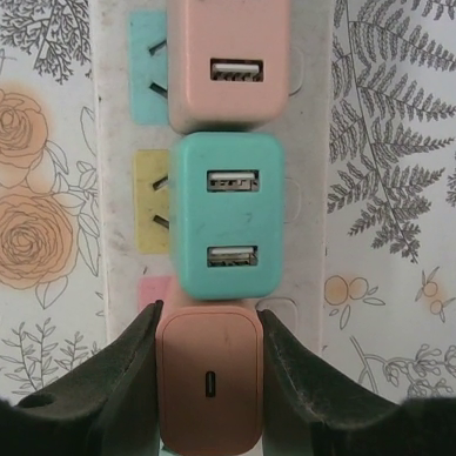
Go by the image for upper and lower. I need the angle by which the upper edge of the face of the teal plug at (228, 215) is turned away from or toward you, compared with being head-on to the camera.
toward by 6 deg
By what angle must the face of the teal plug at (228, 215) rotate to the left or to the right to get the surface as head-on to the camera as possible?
turn it left by 8 deg
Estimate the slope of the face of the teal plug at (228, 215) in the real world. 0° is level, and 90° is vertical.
0 deg
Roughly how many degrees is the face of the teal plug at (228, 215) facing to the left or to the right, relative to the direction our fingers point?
right by 8 deg
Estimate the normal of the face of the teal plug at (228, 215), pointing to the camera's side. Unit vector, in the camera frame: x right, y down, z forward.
[0.13, 0.13, -0.98]
